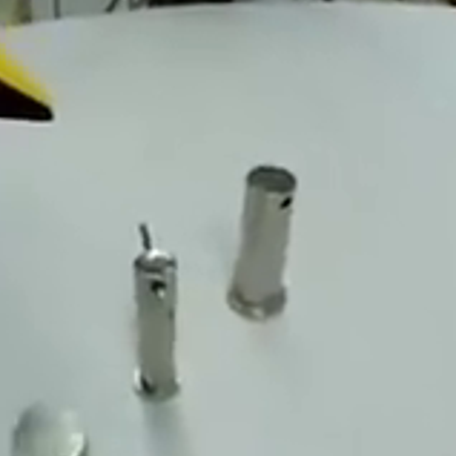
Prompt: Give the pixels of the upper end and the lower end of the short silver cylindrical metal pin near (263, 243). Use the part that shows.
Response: (273, 166) and (252, 319)

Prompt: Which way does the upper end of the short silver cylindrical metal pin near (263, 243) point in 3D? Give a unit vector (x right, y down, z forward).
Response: (0.06, -0.78, -0.62)

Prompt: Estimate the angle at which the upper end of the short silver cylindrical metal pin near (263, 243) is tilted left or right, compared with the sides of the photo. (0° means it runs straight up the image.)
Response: 8 degrees right.

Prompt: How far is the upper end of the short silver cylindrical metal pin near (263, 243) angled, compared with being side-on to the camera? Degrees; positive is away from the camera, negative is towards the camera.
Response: -40

